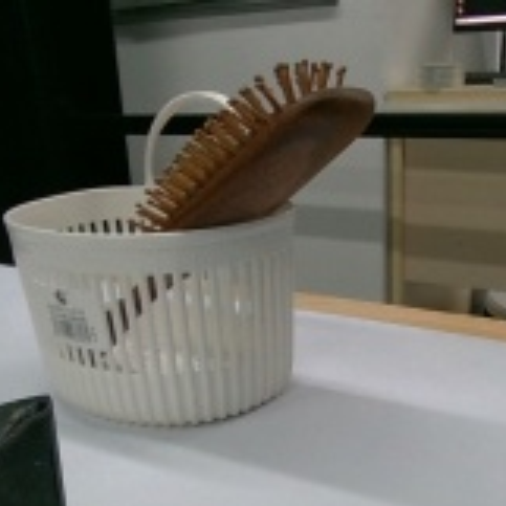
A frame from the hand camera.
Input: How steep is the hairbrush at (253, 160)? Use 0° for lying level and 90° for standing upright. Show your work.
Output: Ends: right (371, 96); left (139, 223)
Axis, left to right (right, down, forward): x=0.85, y=-0.43, z=-0.32
Up: x=-0.07, y=-0.97, z=-0.24
Result: 25 degrees
